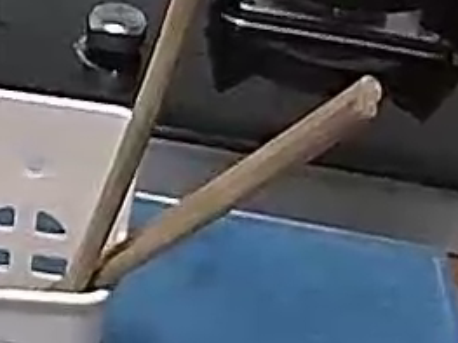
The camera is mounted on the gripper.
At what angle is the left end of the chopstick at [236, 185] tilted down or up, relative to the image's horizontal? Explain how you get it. Ends: left [87, 280]; right [381, 86]
Result: 33 degrees down
